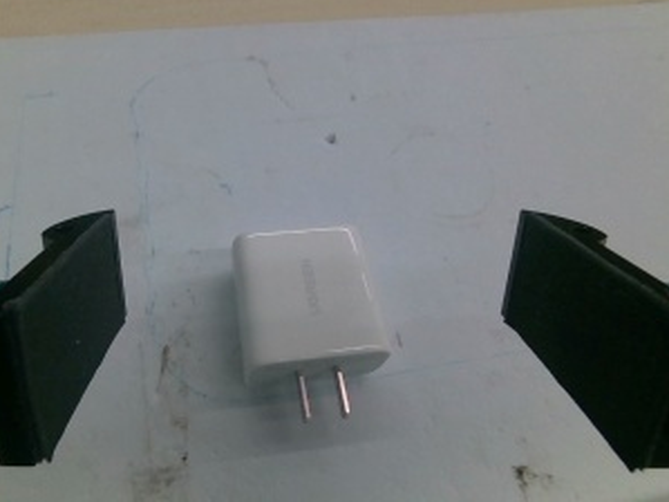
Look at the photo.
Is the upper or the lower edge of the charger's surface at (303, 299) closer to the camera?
The lower edge.

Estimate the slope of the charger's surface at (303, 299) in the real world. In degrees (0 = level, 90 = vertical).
2°.

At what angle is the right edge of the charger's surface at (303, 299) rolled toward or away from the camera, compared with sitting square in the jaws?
Away from the camera by 2°.

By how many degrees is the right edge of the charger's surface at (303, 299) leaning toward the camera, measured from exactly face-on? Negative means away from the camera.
-6

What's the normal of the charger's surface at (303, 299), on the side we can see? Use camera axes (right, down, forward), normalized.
[0.14, -0.52, -0.84]

